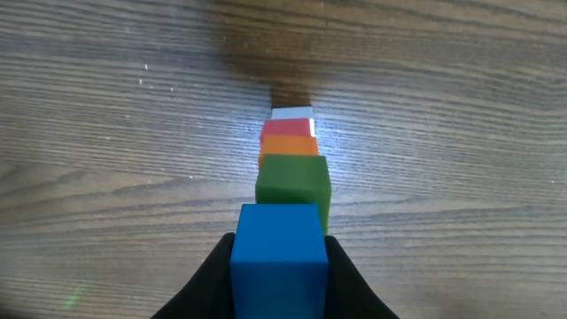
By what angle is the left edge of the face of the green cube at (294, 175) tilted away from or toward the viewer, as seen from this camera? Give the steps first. Normal (right, down, forward): x=-0.04, y=-0.75, z=-0.66
Result: away by 1 degree
